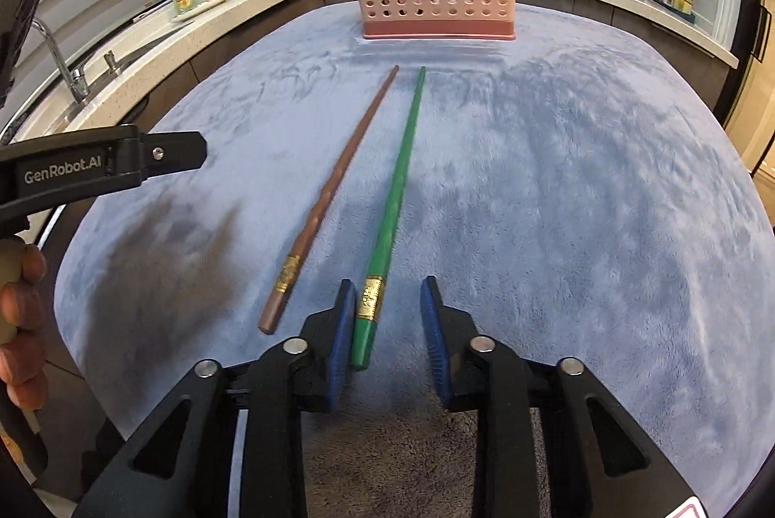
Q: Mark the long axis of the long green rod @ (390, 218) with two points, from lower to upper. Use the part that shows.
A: (356, 369) and (424, 67)
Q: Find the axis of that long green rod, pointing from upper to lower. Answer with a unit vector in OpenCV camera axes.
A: [-0.18, 0.86, -0.47]
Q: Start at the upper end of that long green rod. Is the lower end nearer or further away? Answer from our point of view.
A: Nearer
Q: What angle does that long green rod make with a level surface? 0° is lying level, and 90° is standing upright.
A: 1 degree
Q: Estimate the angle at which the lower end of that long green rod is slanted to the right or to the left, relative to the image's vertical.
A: 13 degrees to the left
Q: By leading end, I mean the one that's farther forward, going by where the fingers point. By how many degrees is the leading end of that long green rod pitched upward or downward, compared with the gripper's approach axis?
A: 38 degrees upward
